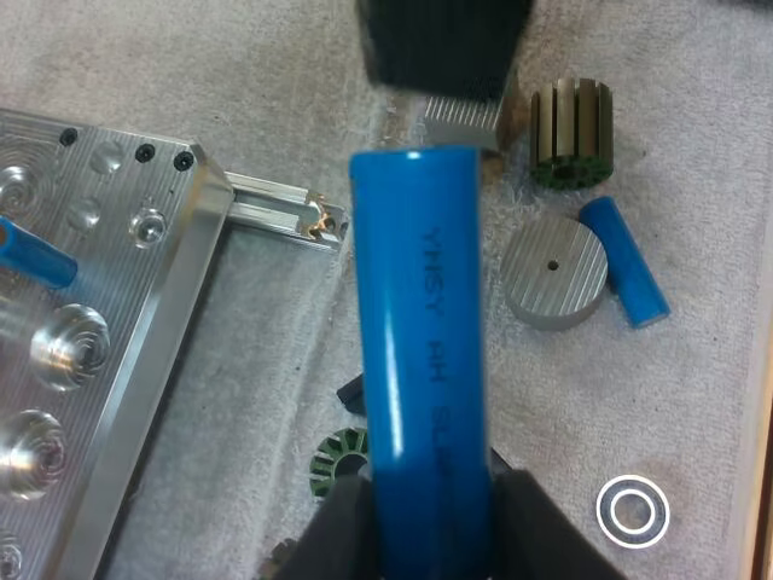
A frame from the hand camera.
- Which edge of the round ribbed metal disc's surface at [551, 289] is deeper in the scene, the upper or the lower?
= Upper
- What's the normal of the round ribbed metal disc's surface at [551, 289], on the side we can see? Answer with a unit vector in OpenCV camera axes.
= (-0.28, -0.29, -0.91)
